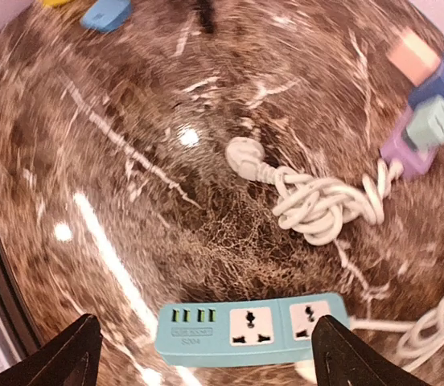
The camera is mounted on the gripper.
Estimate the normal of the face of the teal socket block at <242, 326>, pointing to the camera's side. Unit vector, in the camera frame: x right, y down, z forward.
[-0.08, -0.78, -0.61]
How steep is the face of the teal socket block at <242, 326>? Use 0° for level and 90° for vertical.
41 degrees
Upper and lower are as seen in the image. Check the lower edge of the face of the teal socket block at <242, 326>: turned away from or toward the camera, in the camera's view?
Toward
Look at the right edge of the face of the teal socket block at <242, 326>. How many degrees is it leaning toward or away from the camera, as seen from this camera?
Toward by 1 degree
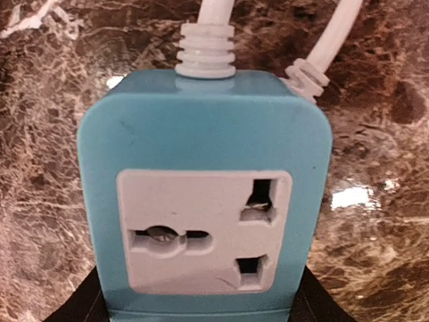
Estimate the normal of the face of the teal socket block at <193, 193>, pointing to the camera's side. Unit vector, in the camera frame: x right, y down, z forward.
[0.06, 0.36, -0.93]
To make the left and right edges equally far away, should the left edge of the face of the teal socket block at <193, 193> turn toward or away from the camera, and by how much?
0 degrees
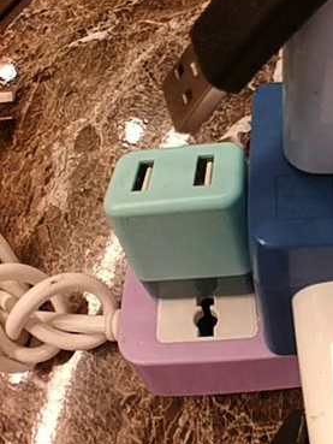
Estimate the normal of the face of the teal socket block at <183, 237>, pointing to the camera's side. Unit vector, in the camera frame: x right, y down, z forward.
[-0.15, 0.69, -0.71]
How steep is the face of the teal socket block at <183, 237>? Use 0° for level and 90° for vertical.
65 degrees
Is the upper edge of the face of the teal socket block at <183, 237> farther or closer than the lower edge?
Closer
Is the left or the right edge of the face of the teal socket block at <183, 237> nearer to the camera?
Right
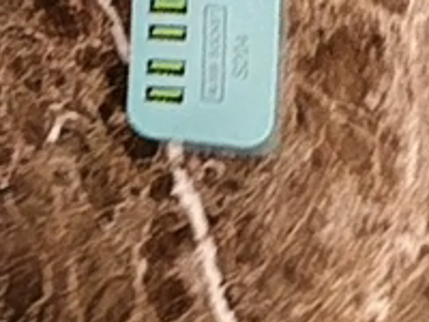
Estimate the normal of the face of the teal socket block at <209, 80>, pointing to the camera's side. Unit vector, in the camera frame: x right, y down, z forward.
[-0.18, -0.07, -0.98]
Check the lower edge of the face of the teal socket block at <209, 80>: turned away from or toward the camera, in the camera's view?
Toward
